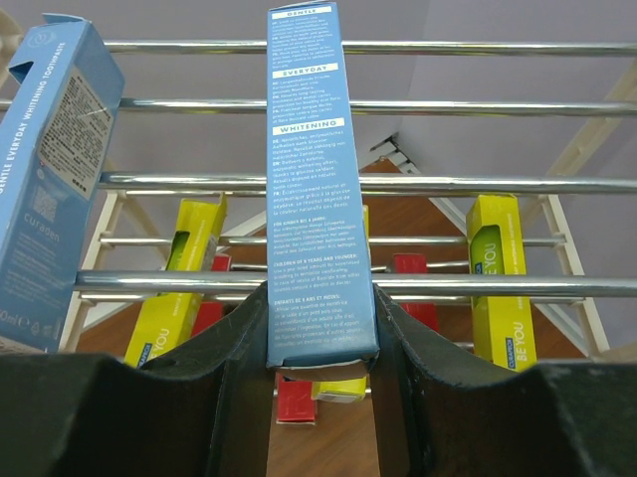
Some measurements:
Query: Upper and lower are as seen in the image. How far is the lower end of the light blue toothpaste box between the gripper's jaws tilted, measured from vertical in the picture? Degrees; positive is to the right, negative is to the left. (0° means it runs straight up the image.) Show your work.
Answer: Ends: lower (325,380); upper (301,2)
Result: 4
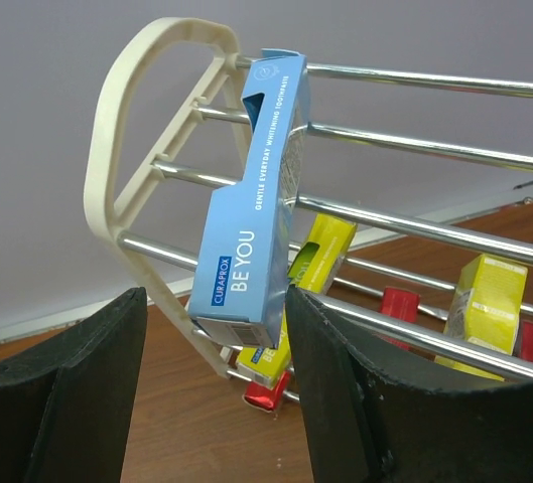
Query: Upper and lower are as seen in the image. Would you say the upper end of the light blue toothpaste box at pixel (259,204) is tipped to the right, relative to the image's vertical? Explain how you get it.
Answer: Ends: upper (292,51); lower (228,345)
Result: Yes
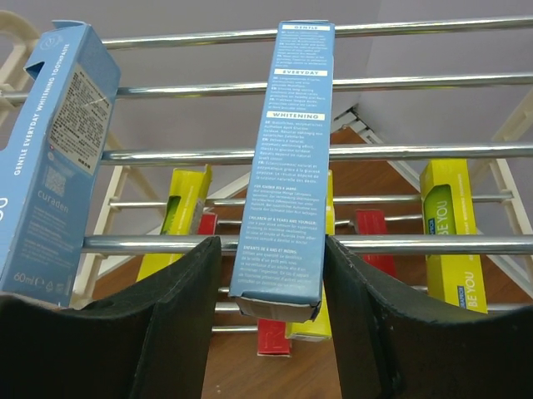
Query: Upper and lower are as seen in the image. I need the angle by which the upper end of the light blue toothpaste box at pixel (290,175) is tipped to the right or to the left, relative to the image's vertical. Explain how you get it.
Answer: Ends: upper (306,20); lower (274,319)
Result: To the right by 6°
